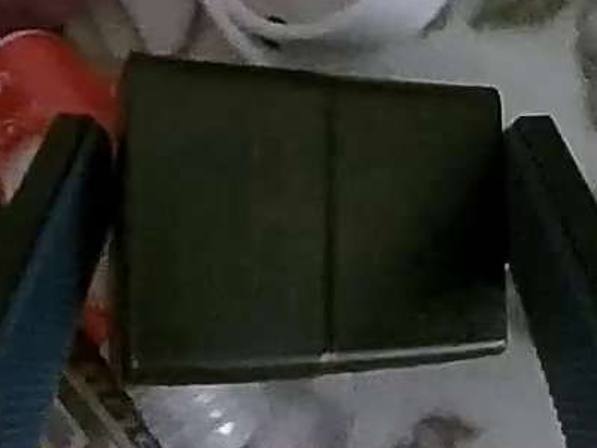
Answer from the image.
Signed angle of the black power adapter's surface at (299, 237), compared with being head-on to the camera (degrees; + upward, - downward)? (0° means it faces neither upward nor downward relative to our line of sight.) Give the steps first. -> Normal (right, down, forward): x=0.30, y=-0.12, z=-0.95
Result: 6
